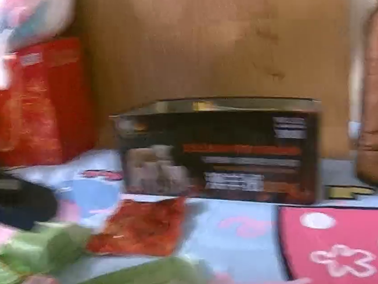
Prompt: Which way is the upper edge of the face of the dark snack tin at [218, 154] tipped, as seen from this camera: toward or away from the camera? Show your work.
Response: Normal (right, down, forward): (-0.36, 0.23, -0.90)
Result: toward

